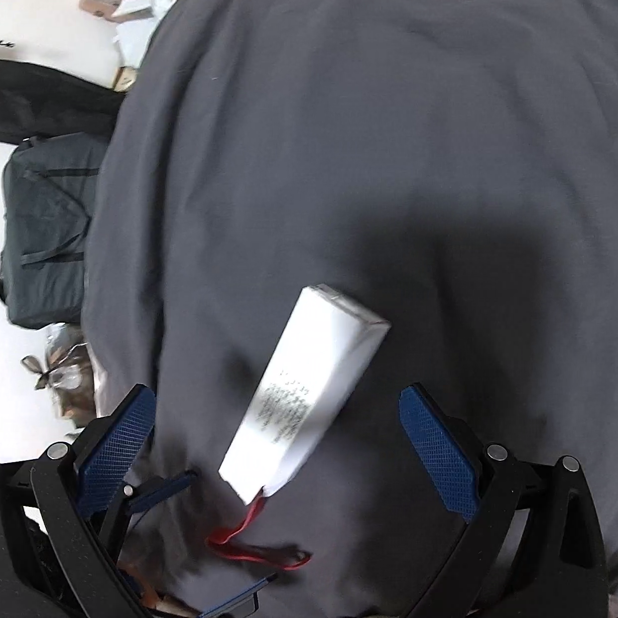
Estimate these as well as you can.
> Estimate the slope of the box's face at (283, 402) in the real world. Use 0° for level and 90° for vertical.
5°
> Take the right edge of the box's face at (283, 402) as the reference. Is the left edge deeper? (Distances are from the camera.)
yes
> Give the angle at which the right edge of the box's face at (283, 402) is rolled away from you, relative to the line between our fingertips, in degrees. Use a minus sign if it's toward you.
-41
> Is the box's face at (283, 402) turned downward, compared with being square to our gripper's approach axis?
no
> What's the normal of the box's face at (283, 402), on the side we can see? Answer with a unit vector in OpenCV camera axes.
[-0.57, 0.02, -0.82]
